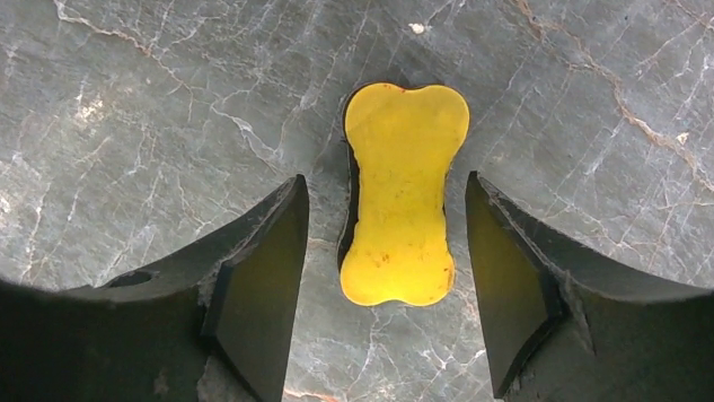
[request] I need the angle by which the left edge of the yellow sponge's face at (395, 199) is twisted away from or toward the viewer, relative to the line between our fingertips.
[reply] toward by 5°
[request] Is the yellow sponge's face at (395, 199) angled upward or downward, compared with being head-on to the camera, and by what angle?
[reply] down by 19°
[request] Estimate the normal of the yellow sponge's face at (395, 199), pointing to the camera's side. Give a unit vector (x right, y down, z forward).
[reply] (0.01, 0.32, -0.95)
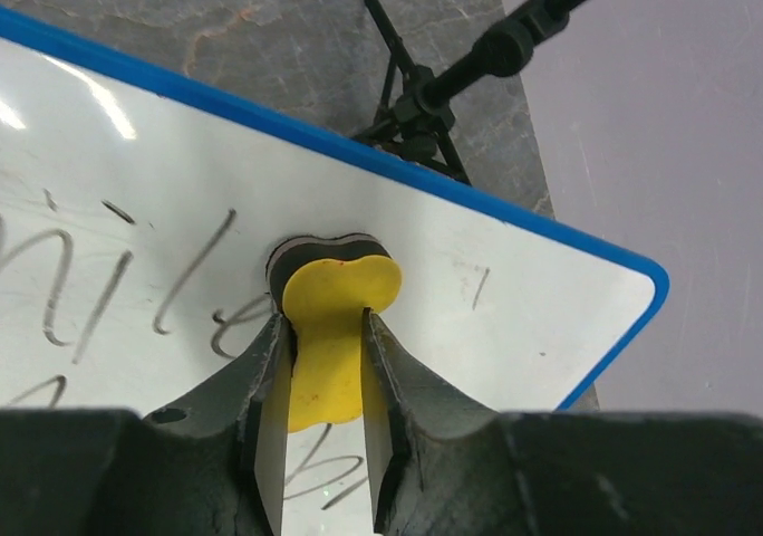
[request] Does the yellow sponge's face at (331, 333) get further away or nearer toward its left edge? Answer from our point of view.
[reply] nearer
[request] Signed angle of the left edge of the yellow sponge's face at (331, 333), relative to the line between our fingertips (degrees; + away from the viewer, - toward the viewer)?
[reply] -19
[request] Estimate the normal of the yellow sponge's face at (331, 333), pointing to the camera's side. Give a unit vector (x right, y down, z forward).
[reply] (0.41, 0.44, -0.80)
